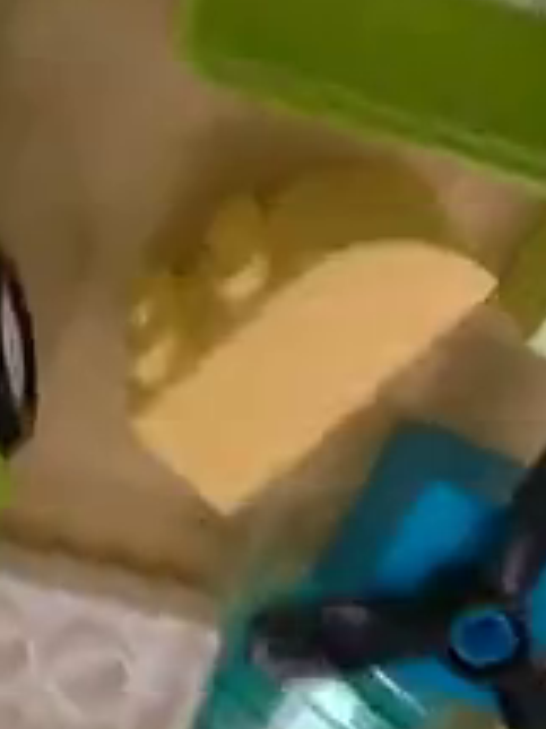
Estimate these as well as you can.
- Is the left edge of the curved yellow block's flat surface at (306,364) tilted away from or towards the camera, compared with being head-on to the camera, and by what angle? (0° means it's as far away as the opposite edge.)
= 8 deg towards the camera.
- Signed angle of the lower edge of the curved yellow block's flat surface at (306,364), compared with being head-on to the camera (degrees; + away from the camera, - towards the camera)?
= 27
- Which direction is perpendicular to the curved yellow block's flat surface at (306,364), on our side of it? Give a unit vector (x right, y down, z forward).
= [0.10, 0.45, -0.89]
